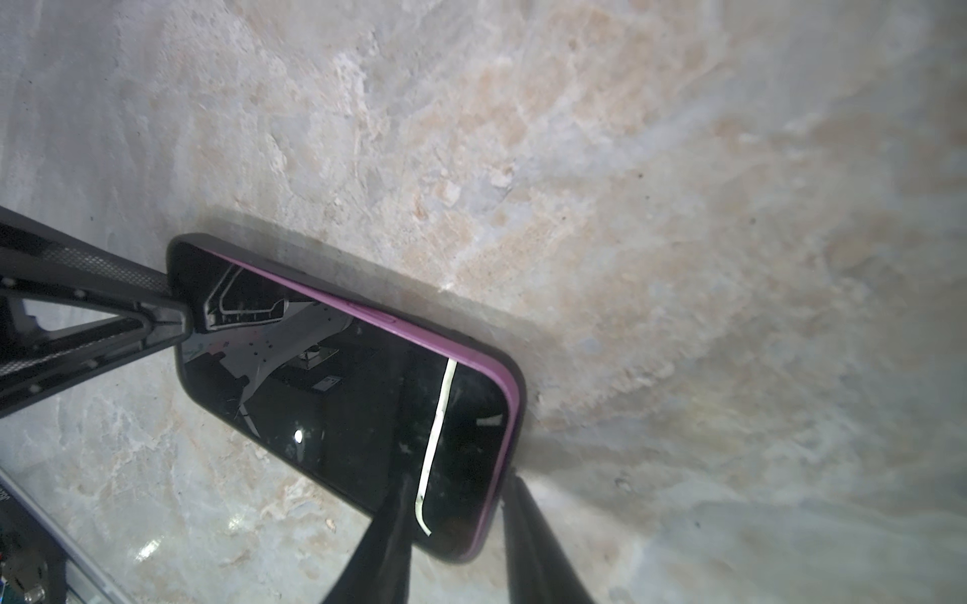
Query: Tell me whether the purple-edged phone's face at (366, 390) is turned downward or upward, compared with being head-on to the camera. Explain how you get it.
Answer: Normal (right, down, forward): [-0.30, 0.20, -0.93]
Result: Downward.
